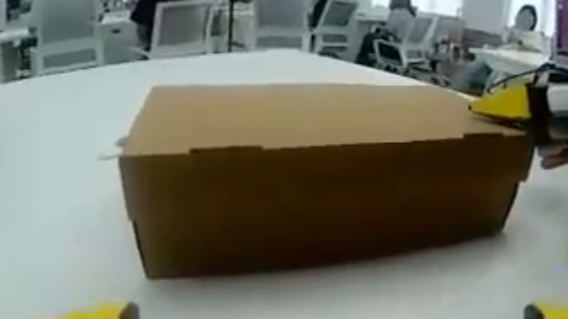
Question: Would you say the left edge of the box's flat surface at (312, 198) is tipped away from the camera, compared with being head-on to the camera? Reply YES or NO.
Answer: NO

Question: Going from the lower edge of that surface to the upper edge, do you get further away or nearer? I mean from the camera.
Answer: Nearer.

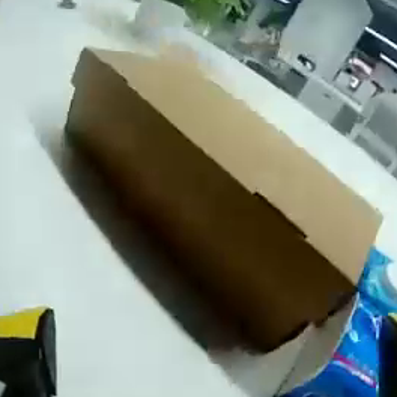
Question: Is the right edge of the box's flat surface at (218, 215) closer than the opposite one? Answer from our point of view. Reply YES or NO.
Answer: YES

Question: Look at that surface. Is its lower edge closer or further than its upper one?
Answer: Further.

